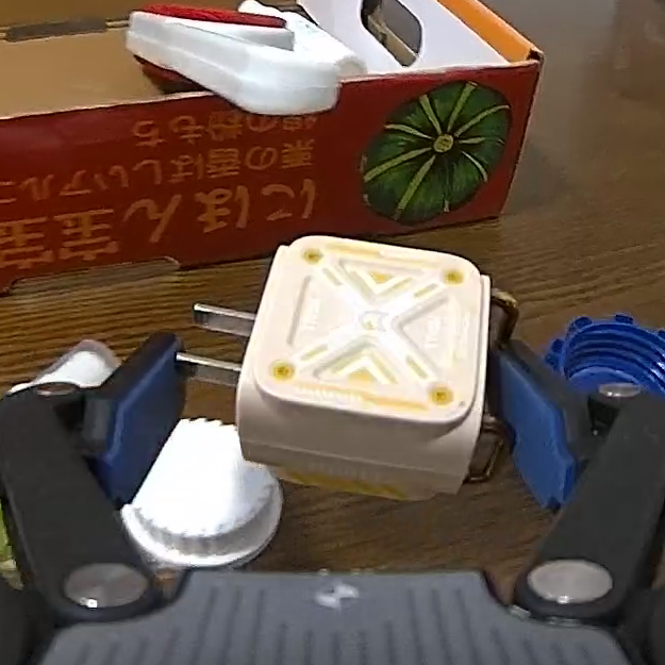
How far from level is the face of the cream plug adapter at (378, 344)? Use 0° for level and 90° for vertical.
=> 6°
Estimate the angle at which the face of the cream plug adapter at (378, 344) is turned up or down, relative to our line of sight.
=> Up by 40°
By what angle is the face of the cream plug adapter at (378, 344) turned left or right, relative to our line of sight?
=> Right by 5°
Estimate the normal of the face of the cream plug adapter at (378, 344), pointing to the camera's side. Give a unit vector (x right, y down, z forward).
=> (0.03, -0.65, -0.76)
